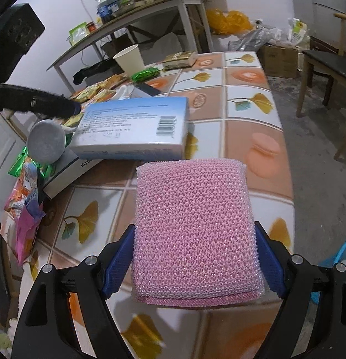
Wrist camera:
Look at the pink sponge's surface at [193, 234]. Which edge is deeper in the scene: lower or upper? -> the upper edge
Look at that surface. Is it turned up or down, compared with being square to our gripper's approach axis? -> up
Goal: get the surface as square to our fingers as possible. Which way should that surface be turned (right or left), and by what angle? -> turn it right by 6 degrees
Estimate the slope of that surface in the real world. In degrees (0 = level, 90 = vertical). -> 9 degrees
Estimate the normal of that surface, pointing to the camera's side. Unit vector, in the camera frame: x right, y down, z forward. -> [-0.18, -0.49, -0.85]
